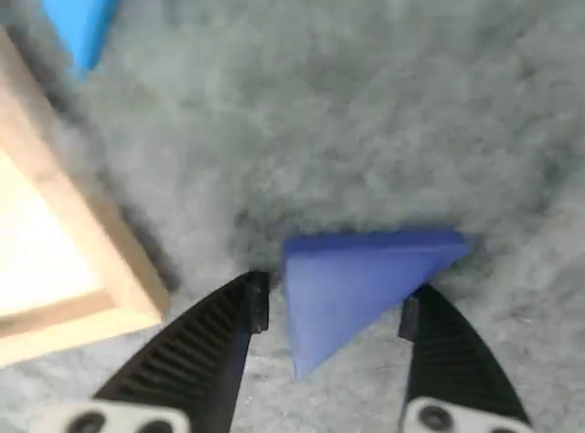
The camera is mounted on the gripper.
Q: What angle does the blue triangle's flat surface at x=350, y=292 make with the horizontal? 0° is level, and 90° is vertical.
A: 3 degrees.
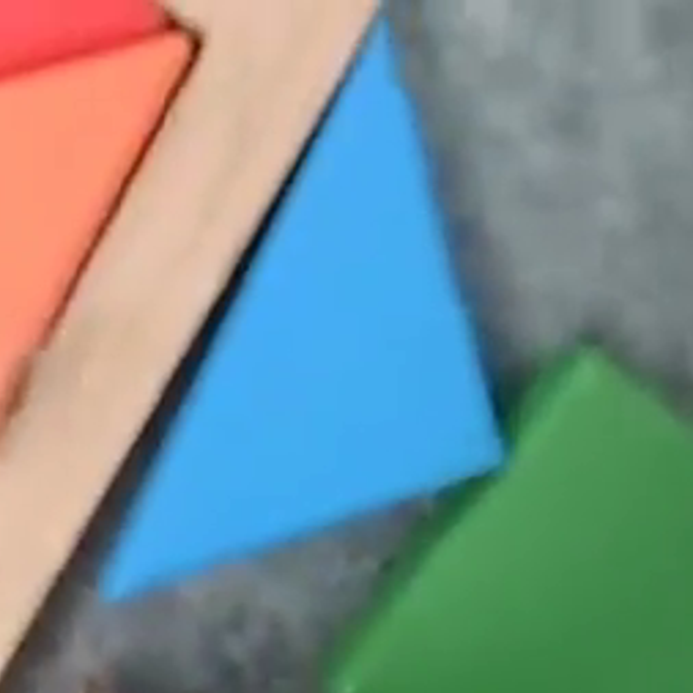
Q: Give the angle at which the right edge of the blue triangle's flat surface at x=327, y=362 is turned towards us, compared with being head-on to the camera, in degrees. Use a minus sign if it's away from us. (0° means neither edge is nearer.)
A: -8
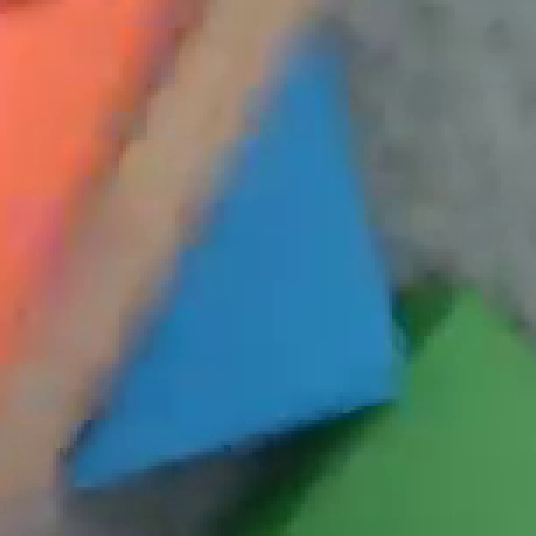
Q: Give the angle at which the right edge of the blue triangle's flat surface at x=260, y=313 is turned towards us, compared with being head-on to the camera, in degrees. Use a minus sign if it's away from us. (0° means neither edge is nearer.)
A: -30
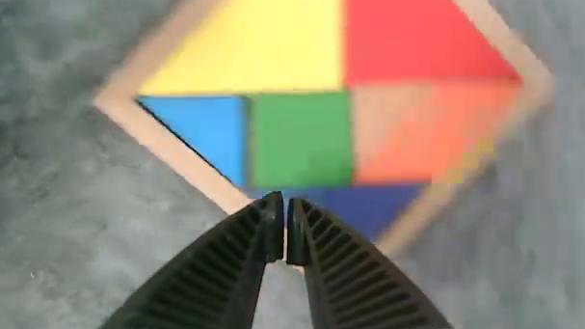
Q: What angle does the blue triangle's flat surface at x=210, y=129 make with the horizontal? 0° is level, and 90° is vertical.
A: 4 degrees.
